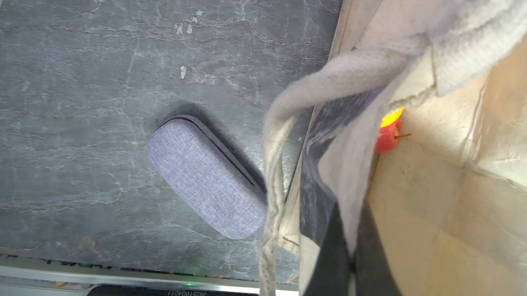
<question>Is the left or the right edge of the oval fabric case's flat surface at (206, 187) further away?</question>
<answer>left</answer>
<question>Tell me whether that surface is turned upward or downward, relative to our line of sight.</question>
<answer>down</answer>
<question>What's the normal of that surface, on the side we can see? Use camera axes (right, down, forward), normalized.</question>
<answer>(-0.21, 0.44, -0.87)</answer>
